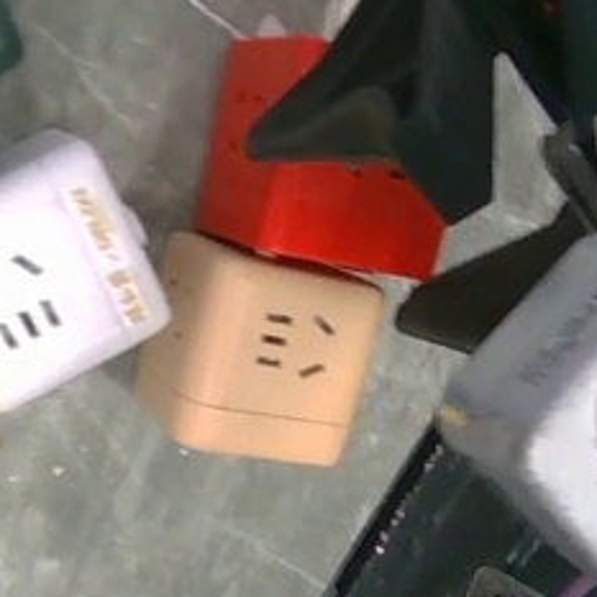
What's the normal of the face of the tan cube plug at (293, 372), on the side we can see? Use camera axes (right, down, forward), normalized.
[0.39, 0.21, -0.90]
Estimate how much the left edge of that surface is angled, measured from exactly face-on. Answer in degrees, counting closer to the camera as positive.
24
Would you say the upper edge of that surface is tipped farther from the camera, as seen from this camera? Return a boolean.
False
